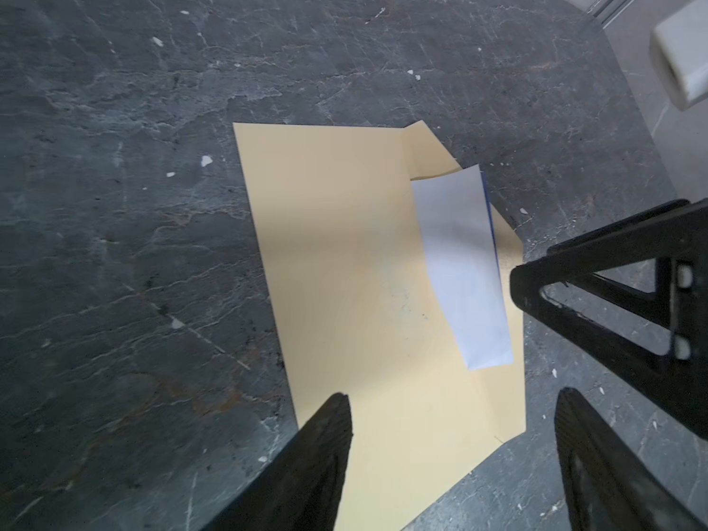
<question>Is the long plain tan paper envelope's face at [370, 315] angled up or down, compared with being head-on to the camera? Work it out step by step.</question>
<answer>Normal (right, down, forward): (0.28, -0.26, -0.93)
Result: up</answer>
